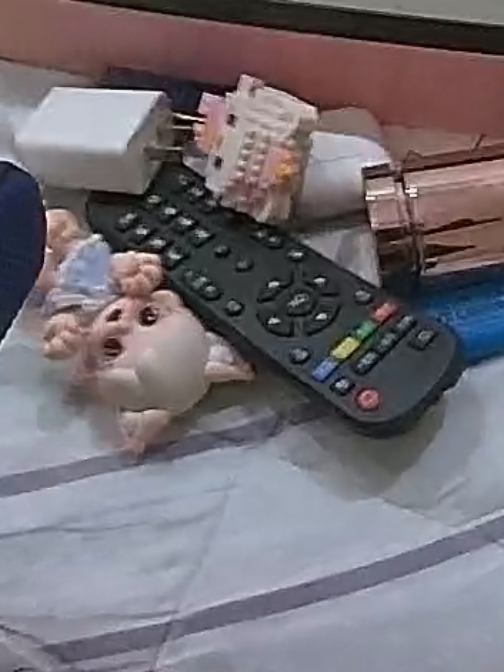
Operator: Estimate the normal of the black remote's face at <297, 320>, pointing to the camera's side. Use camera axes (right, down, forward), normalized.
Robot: x=-0.17, y=-0.56, z=-0.81
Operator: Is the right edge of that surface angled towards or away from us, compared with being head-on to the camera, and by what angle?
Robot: 10° towards
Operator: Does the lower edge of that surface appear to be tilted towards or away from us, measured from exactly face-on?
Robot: towards
